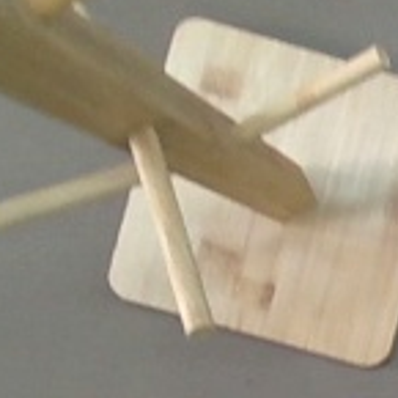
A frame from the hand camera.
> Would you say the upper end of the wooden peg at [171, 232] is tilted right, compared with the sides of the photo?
no
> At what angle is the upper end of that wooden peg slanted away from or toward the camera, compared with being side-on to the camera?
24 degrees away from the camera
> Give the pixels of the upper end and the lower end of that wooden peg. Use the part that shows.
[141, 128] and [201, 332]
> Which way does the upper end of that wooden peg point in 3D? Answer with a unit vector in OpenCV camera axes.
[-0.22, -0.88, 0.43]
